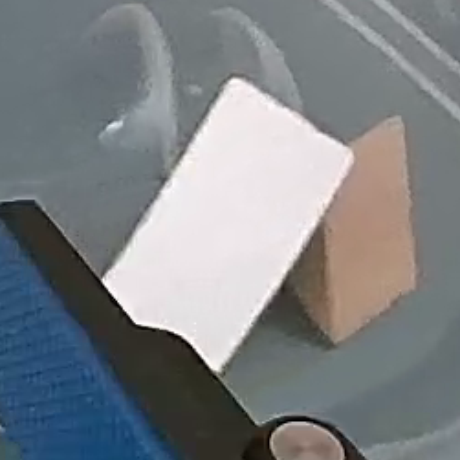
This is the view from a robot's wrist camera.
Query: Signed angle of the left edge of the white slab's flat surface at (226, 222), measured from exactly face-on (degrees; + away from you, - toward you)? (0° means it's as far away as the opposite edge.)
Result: -2
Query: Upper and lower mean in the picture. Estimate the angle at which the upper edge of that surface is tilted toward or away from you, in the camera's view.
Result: 2° toward.
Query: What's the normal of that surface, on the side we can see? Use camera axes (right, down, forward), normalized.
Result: x=0.04, y=0.05, z=-1.00
